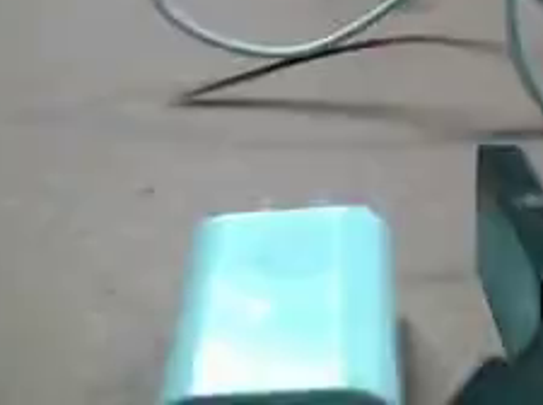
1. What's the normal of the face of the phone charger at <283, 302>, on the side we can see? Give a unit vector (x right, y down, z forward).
x=-0.15, y=-0.71, z=-0.69
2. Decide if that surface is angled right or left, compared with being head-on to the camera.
Left.
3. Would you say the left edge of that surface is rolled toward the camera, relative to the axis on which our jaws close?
No.
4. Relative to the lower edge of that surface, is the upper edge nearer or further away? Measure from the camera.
Further away.
